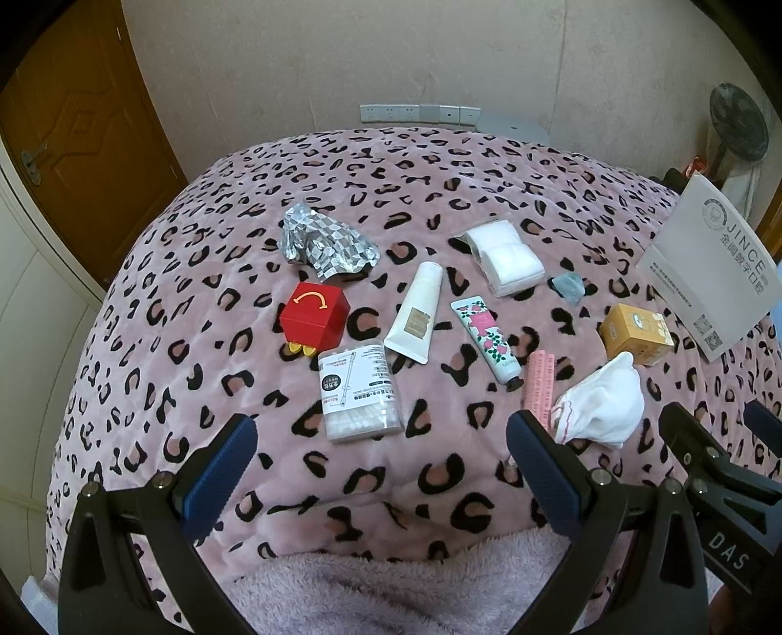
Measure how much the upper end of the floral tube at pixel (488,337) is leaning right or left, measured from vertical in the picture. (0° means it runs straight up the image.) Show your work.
Ends: upper (463,295); lower (512,380)
Result: 30° left
